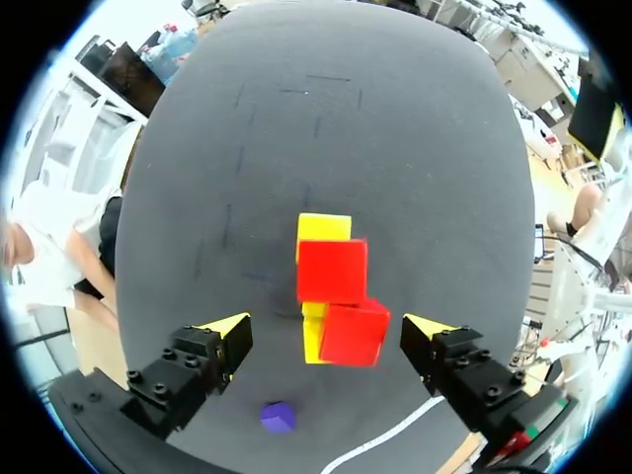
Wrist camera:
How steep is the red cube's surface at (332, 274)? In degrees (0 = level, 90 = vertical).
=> 2°.
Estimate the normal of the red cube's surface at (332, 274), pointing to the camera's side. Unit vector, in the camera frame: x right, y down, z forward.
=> (0.01, -0.05, -1.00)
